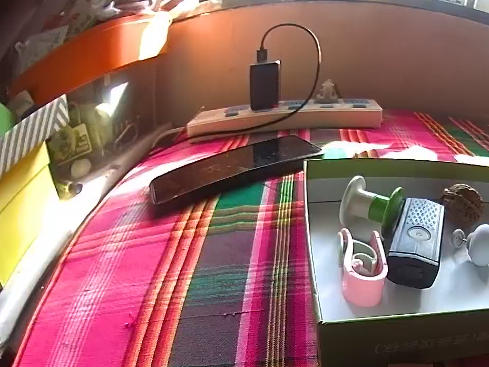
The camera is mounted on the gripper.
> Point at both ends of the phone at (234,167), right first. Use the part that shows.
(321,144) and (150,200)
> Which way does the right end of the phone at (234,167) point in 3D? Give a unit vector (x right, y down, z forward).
(0.93, -0.27, 0.26)
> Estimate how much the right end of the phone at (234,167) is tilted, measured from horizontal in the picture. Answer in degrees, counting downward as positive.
-18
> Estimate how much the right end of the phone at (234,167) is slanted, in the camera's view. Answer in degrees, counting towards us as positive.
-15
